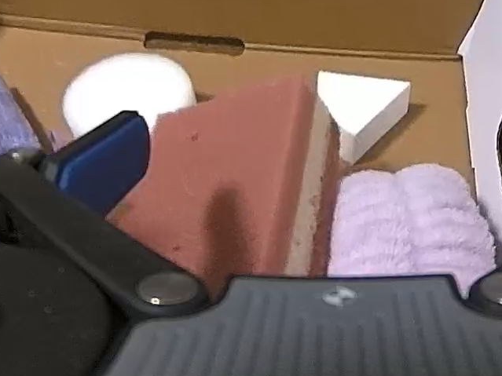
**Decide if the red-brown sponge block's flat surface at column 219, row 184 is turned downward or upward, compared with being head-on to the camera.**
Up

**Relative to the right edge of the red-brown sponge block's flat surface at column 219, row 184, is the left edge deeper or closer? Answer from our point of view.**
Deeper

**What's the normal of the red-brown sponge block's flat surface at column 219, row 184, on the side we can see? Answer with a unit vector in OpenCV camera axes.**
x=-0.55, y=-0.51, z=-0.66

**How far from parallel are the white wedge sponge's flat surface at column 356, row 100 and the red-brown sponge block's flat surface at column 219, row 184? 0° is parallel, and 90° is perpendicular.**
27 deg

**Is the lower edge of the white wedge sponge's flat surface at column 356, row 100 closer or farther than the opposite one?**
Closer

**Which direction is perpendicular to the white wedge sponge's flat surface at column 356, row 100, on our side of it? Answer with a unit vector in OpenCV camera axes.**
x=-0.12, y=-0.56, z=-0.82

